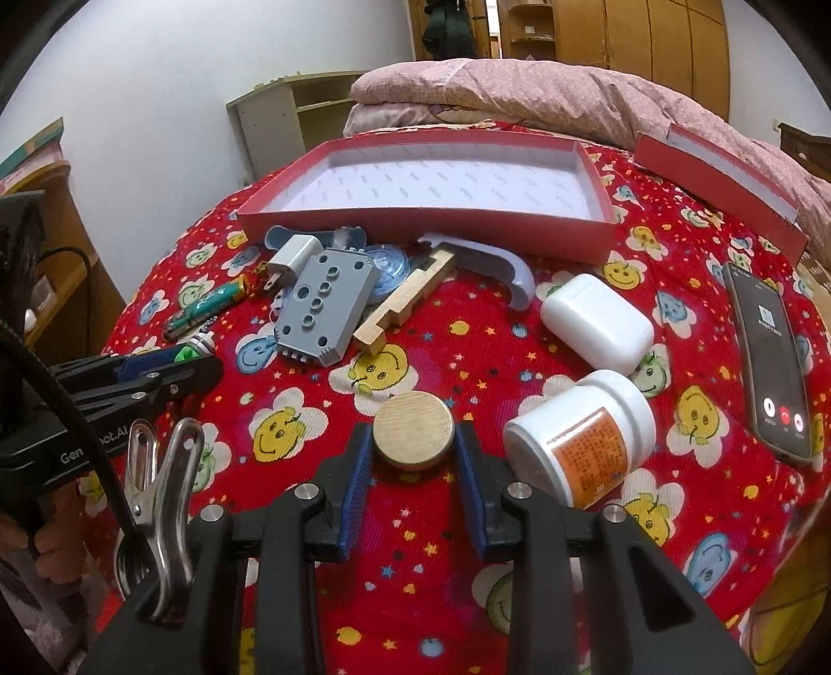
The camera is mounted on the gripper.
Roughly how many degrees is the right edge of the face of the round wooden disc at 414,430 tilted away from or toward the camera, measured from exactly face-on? 7 degrees toward the camera
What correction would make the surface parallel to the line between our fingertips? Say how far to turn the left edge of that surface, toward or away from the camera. turn it 6 degrees toward the camera
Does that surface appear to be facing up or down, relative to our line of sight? up
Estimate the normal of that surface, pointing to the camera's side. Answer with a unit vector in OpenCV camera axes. x=-0.11, y=-0.59, z=-0.80
